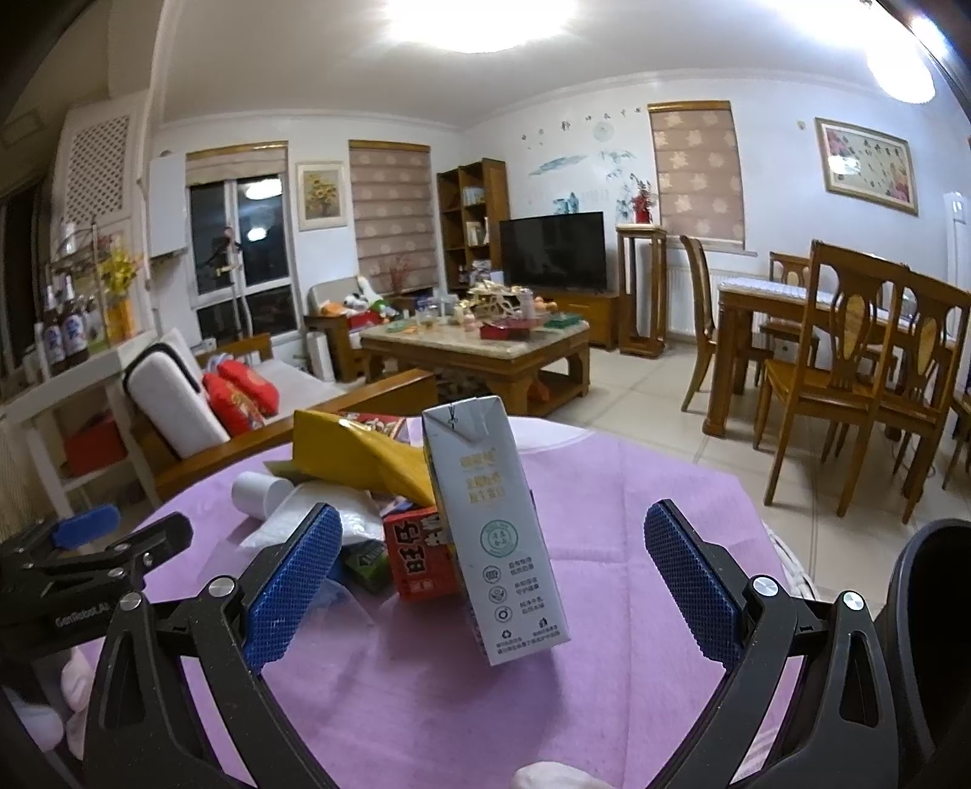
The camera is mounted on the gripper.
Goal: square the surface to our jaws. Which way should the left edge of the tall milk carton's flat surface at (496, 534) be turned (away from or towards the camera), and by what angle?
turn it away from the camera by 7 degrees

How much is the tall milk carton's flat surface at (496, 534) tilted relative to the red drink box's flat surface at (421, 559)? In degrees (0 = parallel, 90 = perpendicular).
7 degrees

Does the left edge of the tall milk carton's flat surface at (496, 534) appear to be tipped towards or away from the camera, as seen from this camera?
towards

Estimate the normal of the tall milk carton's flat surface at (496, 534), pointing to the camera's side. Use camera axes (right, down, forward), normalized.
[0.12, -0.33, -0.94]

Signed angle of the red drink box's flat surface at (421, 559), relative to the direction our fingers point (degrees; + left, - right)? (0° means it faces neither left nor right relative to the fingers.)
-5

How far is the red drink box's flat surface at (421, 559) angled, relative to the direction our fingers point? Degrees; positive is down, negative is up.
-26

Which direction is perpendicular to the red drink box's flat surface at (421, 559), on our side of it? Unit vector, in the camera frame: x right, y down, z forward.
[0.07, -0.22, -0.97]

